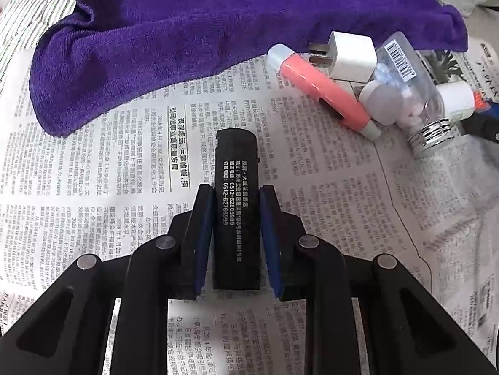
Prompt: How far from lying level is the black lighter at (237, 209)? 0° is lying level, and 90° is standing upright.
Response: 7°

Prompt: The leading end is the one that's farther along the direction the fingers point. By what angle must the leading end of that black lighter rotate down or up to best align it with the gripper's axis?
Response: Turn it down by 42°

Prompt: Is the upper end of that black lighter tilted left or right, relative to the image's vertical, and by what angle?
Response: Left by 1°

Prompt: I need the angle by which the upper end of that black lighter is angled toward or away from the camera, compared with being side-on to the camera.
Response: Away by 16°

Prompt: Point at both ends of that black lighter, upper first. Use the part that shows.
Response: (235, 128) and (239, 290)

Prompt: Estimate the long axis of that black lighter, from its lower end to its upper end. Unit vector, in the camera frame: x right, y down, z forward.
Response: [-0.05, -0.94, 0.33]

